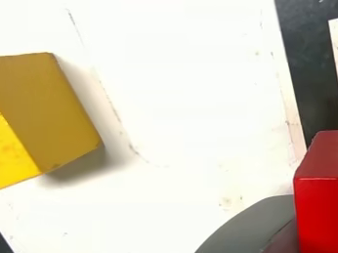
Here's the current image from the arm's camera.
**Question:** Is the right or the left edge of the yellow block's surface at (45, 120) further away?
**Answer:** Right.

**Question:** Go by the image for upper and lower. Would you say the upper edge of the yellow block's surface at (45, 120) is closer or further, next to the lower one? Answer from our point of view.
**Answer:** Further.

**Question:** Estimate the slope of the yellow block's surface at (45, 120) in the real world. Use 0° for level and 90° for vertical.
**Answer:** 90°.

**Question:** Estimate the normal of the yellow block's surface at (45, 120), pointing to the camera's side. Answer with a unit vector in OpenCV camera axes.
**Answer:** x=0.83, y=-0.31, z=-0.46

